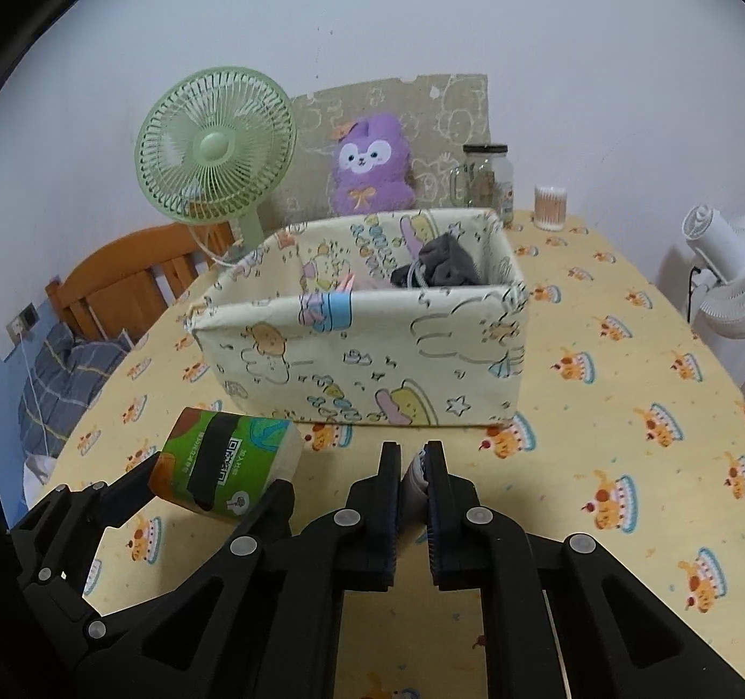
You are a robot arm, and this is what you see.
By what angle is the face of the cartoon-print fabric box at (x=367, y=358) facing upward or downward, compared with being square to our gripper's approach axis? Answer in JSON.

{"direction": "down", "degrees": 28}

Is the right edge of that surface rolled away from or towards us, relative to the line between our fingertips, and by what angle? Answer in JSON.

{"direction": "towards", "degrees": 5}

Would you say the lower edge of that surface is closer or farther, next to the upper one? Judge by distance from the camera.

farther

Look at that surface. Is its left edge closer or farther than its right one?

farther

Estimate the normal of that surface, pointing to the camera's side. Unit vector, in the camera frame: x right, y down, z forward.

x=-0.17, y=0.63, z=-0.75

